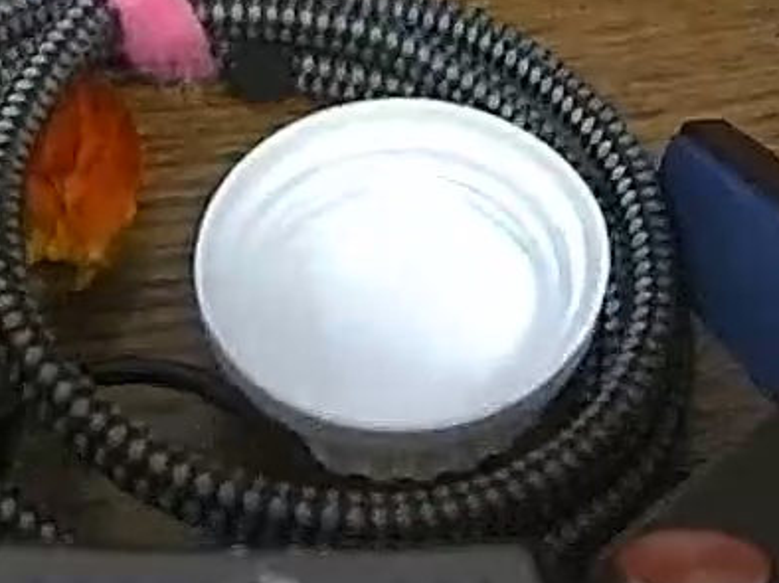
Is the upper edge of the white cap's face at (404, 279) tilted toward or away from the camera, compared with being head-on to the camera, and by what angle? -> Away from the camera by 29 degrees.
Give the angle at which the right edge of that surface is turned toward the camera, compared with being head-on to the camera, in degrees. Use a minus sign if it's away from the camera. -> -2
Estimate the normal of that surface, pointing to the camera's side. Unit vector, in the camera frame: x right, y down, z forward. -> x=0.02, y=-0.48, z=-0.88
